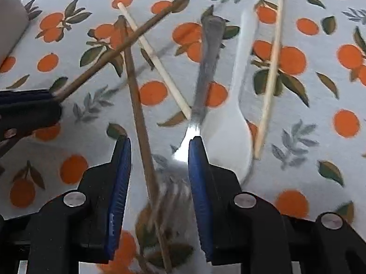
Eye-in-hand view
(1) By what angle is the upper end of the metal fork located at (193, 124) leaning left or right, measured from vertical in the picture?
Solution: 15 degrees right.
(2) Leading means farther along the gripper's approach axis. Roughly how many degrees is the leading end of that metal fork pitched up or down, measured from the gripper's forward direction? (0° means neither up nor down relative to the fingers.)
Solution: 39 degrees up.
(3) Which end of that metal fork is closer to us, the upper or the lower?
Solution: Lower.
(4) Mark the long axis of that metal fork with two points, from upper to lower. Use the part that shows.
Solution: (219, 16) and (162, 229)
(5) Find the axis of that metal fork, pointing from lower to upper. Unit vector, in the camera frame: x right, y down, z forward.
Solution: x=0.24, y=-0.88, z=0.41
